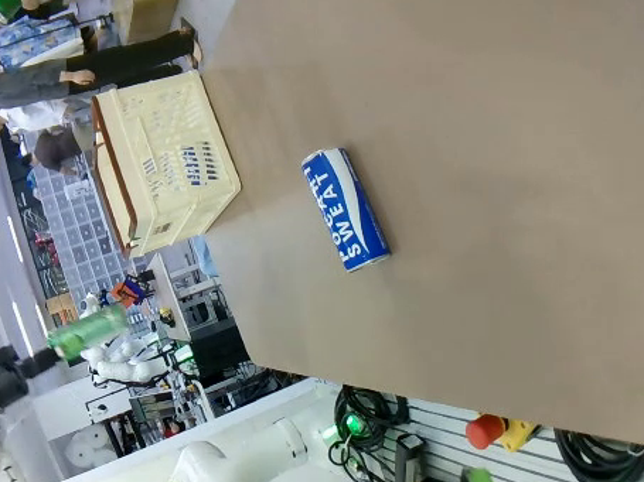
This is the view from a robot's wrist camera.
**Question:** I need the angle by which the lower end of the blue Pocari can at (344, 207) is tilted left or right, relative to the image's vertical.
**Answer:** right by 24°

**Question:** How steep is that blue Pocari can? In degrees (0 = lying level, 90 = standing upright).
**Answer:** 0°

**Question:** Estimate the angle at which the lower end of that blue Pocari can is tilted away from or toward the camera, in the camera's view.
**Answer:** toward the camera by 10°

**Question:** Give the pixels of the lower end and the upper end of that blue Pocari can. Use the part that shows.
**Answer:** (369, 265) and (319, 150)

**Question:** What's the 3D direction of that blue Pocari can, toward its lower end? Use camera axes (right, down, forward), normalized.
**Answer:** x=0.39, y=0.91, z=-0.14

